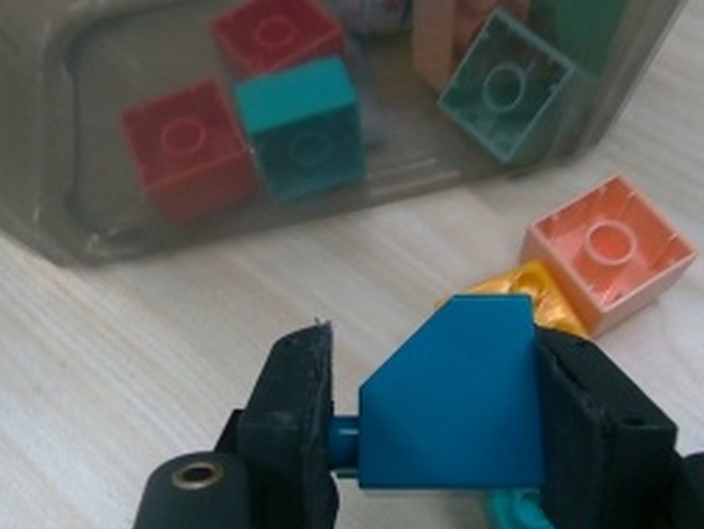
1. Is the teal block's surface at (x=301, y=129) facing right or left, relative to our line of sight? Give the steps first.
Normal (right, down, forward): (0.28, 0.87, -0.41)
Result: Right.
